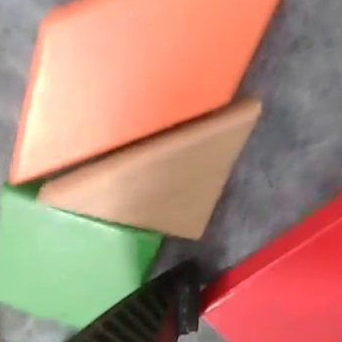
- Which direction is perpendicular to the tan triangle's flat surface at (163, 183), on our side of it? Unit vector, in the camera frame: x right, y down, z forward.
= [-0.06, 0.49, -0.87]
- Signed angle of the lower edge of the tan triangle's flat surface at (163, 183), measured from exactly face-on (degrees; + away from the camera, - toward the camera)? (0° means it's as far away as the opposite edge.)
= 31
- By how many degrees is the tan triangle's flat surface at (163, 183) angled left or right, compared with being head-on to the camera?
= 5 degrees left
